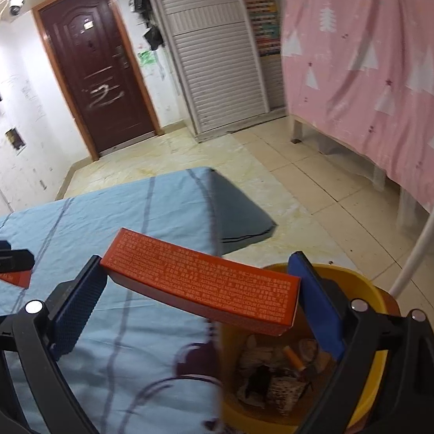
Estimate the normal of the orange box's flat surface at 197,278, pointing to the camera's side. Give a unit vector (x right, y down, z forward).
(0.03, -0.62, -0.79)
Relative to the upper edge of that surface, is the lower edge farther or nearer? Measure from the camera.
nearer
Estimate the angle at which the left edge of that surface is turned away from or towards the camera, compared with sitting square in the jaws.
away by 2°
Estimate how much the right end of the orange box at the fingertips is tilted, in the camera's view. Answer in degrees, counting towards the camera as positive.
10
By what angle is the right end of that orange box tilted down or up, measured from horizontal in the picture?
down by 19°
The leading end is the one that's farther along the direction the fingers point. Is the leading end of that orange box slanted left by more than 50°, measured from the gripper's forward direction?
yes
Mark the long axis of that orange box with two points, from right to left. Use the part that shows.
296,312 and 106,246
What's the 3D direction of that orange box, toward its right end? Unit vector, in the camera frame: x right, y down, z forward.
(0.95, 0.28, -0.17)
